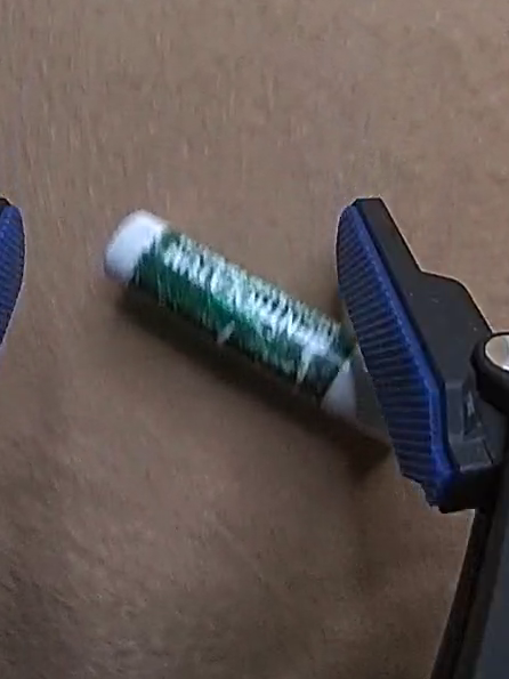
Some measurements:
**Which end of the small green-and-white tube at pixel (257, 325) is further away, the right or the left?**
The left end

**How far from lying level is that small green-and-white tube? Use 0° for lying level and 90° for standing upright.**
2 deg

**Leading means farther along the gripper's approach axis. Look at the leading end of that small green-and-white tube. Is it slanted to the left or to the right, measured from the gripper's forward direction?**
Left

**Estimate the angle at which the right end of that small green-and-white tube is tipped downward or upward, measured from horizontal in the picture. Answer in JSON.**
{"direction": "down", "degrees": 34}

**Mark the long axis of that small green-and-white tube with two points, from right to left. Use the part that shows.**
(400, 415) and (117, 227)

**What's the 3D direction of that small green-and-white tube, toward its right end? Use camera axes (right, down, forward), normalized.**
x=0.80, y=0.56, z=-0.20

